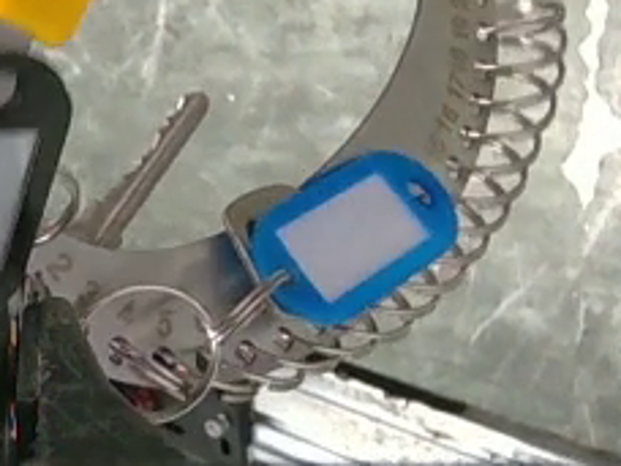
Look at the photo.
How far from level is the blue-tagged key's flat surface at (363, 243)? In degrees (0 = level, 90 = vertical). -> 54°
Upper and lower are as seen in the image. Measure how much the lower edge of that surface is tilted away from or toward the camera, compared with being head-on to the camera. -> Away by 1°
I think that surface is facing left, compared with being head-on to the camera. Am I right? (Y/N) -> N
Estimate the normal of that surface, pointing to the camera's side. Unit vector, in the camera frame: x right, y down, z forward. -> x=0.24, y=0.01, z=-0.97
